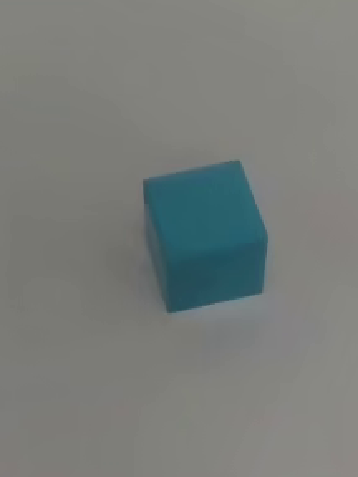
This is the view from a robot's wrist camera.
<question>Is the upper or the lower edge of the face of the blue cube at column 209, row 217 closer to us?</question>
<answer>The lower edge</answer>
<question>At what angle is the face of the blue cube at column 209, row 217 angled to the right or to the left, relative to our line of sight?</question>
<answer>1° to the right</answer>
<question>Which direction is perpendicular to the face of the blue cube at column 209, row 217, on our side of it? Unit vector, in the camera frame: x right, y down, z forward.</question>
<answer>x=-0.01, y=-0.58, z=-0.81</answer>
